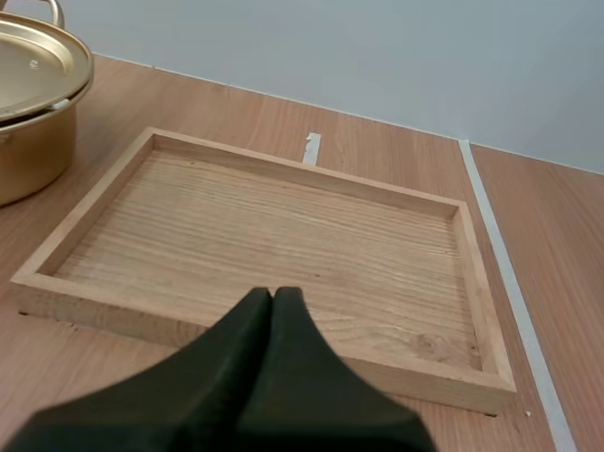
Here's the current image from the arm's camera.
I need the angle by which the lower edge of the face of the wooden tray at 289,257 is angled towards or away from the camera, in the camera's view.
towards the camera by 42 degrees
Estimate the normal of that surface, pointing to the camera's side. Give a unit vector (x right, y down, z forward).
x=0.18, y=-0.71, z=-0.68
